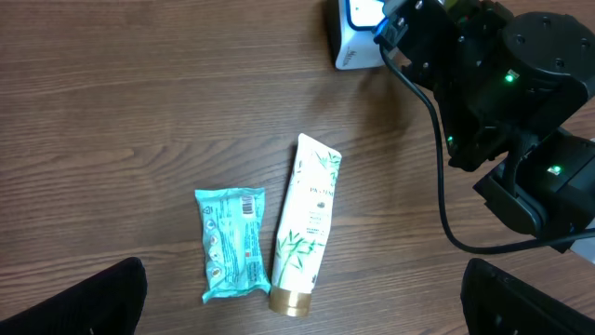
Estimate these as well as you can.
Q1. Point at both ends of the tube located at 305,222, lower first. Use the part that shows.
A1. 287,315 and 321,137

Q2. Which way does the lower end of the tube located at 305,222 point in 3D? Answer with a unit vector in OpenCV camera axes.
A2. [-0.19, 0.95, -0.25]

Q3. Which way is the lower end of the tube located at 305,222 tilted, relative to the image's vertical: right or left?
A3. left

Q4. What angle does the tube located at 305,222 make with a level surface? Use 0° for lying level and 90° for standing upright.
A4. 2 deg

